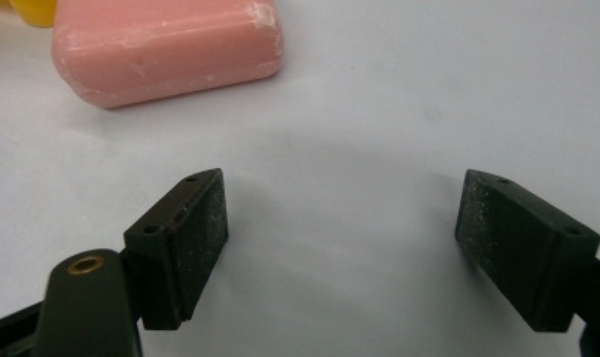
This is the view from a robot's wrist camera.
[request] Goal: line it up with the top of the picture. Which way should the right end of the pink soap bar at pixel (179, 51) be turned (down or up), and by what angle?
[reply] Turn it down by 4 degrees
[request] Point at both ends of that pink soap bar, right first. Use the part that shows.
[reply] (282, 43) and (53, 60)
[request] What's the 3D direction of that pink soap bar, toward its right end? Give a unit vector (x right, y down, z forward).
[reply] x=0.99, y=-0.13, z=0.10
